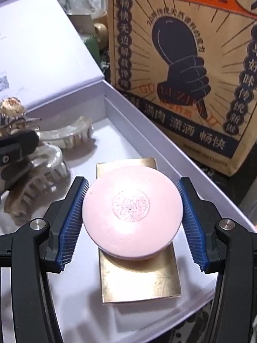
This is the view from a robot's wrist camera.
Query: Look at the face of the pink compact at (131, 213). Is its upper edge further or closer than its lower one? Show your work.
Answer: Normal (right, down, forward): [-0.08, -0.48, -0.87]
Result: Further
